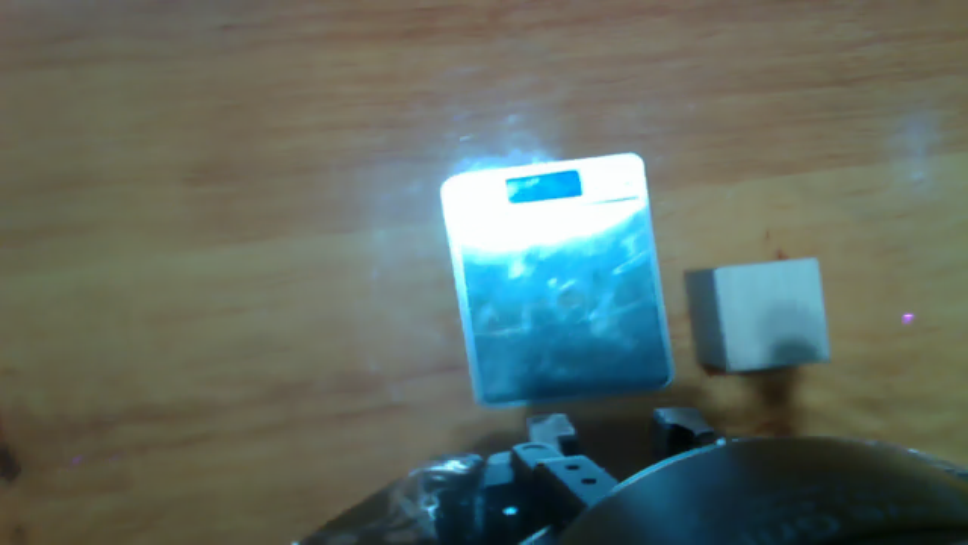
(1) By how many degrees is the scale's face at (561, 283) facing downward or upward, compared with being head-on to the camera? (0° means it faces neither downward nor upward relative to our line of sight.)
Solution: 0°
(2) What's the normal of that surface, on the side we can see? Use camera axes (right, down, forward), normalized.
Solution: [-0.04, -0.02, -1.00]
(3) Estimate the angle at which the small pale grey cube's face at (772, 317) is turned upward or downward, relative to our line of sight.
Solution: Downward by 4°
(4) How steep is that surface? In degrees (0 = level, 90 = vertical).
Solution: 1°
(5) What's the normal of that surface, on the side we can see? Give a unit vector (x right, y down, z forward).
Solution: [-0.05, 0.01, -1.00]
